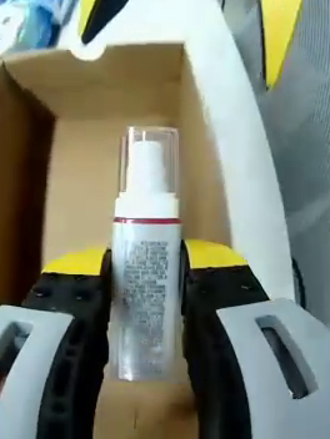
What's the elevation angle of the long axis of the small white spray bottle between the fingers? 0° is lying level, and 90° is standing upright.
4°

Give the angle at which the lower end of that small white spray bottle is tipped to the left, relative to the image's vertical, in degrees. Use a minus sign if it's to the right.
2

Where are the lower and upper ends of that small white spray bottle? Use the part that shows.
(141,380) and (150,128)

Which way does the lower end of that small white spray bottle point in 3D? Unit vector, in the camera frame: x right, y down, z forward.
(-0.01, 0.99, -0.13)

